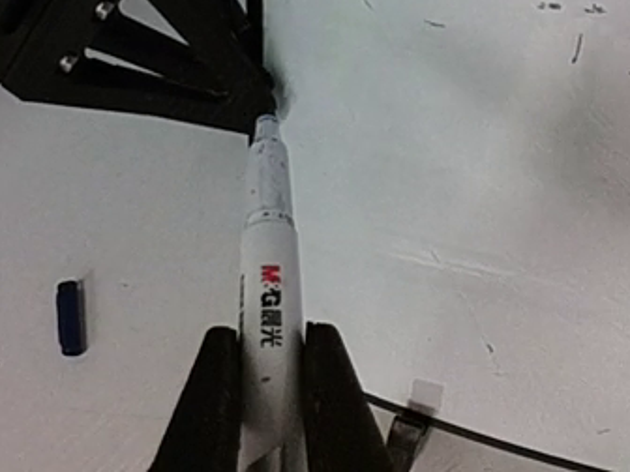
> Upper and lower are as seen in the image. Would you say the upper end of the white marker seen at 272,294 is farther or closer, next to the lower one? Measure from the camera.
farther
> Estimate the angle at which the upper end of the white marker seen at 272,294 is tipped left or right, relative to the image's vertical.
0°
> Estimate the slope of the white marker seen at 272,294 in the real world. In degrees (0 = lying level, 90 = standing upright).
17°
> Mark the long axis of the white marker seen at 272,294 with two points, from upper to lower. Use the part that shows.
271,117 and 273,471
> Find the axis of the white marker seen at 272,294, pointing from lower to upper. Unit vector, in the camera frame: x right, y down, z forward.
x=-0.06, y=-0.75, z=0.66
